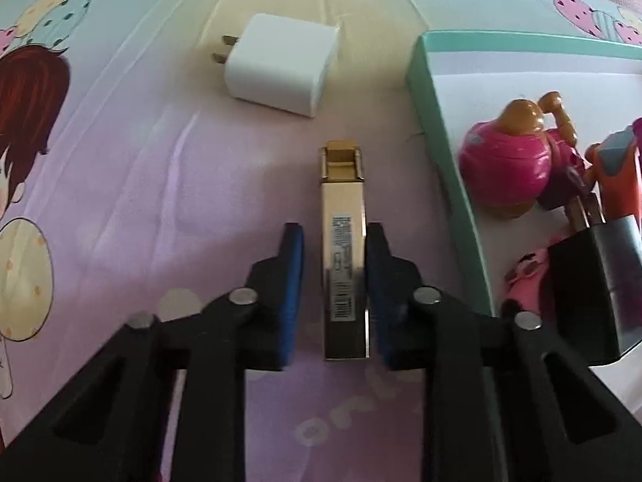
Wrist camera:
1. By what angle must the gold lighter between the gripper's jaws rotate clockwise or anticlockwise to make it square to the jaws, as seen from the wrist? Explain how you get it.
Ends: upper column 340, row 140; lower column 347, row 359
Axis, lower to upper (right, down, forward): [-0.01, -0.99, 0.16]
Fingers: [0.01, -0.52, 0.86]
Result: Turn it clockwise by 2°
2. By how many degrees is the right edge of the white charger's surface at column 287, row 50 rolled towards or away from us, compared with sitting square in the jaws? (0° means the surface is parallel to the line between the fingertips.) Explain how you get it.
Normal (right, down, forward): [0.03, -0.15, -0.99]
Line between the fingertips: [1.00, 0.01, -0.01]
Result: Away by 2°
